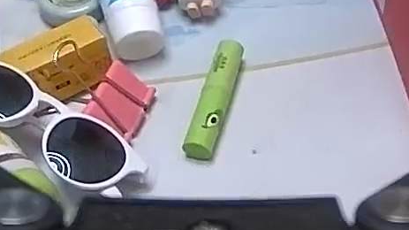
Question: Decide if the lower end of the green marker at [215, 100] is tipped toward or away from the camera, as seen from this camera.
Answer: toward

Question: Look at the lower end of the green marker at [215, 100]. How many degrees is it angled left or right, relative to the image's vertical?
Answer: 18 deg left

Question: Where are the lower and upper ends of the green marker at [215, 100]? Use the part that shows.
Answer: [195, 160] and [234, 41]

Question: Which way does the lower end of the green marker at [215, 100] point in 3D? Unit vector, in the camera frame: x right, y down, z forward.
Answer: [-0.26, 0.79, -0.55]

